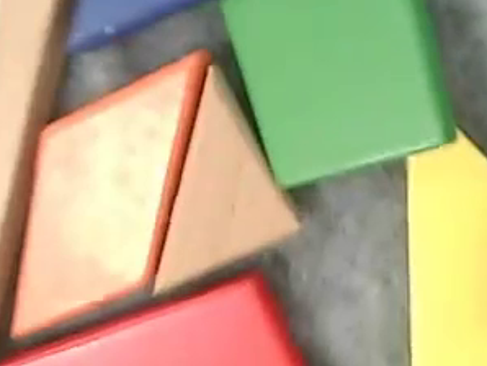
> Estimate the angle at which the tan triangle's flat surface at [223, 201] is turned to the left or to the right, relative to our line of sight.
12° to the left
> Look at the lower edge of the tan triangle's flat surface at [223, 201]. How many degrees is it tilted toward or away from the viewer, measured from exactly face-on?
17° away from the viewer
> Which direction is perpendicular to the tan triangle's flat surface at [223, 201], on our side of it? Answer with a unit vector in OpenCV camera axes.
x=-0.17, y=0.26, z=-0.95
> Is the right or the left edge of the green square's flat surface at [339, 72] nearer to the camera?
The right edge
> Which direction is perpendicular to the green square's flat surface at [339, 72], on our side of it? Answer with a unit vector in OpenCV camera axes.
x=-0.37, y=0.14, z=-0.92
